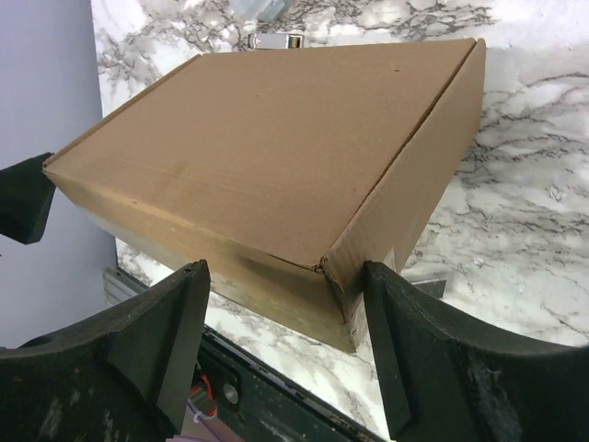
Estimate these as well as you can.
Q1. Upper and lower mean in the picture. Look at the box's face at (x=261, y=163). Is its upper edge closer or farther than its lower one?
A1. Farther.

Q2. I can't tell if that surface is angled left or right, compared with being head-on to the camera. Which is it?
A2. Left.

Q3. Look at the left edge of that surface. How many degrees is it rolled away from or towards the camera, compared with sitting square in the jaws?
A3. Away by 16°.

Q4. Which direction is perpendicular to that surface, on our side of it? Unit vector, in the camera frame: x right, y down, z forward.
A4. [-0.29, -0.68, -0.67]

